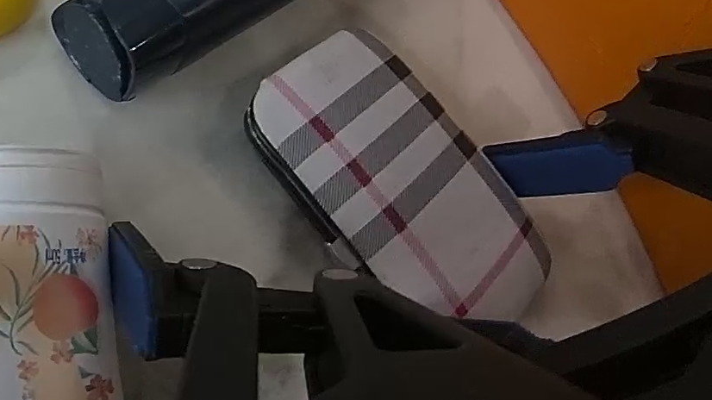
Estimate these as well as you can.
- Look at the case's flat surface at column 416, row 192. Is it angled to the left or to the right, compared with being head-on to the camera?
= right
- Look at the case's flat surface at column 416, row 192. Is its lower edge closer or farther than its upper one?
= closer
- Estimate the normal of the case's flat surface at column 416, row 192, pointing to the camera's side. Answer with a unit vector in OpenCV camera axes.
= [0.41, -0.37, -0.84]
